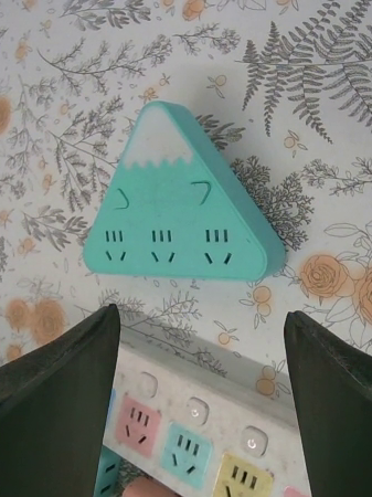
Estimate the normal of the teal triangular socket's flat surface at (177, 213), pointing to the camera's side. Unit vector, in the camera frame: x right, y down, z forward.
x=-0.54, y=0.13, z=-0.83
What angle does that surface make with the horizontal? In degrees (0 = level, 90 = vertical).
11°.
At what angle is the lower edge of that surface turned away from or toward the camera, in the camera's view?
4° away.
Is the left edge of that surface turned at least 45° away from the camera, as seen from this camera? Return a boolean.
False
